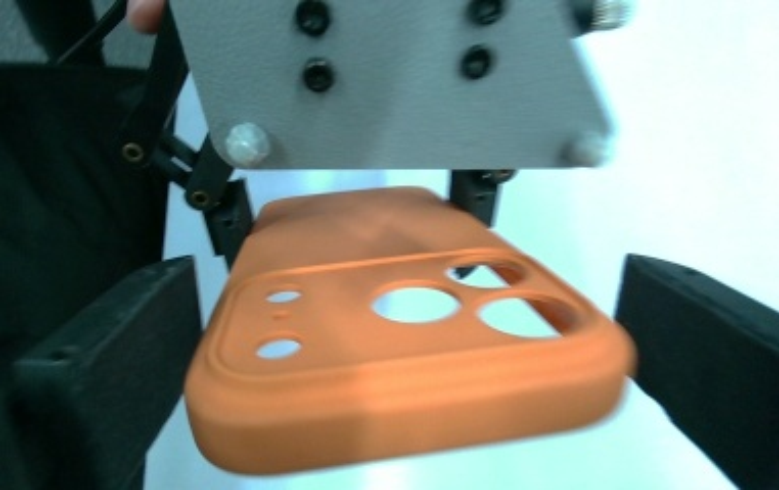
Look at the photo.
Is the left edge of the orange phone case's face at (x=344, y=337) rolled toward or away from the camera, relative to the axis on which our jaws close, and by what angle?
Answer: away by 4°
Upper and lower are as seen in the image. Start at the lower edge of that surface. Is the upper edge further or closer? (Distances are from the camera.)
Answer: further
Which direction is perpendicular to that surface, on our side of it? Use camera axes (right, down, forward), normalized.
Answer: (-0.04, -0.93, -0.36)
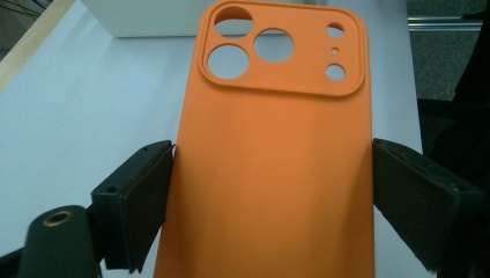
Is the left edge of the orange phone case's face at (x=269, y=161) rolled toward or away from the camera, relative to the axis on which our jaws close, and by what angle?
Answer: away by 1°
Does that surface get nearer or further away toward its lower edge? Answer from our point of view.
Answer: nearer
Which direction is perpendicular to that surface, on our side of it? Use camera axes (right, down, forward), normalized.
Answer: (-0.01, -0.27, -0.96)
